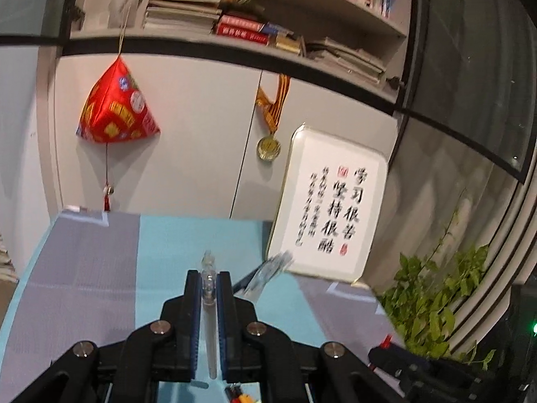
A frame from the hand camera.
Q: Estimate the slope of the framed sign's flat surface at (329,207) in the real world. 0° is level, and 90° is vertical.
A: 65 degrees
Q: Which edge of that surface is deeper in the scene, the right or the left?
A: The right edge
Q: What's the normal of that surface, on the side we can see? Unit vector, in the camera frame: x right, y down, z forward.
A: [0.14, 0.04, -0.99]
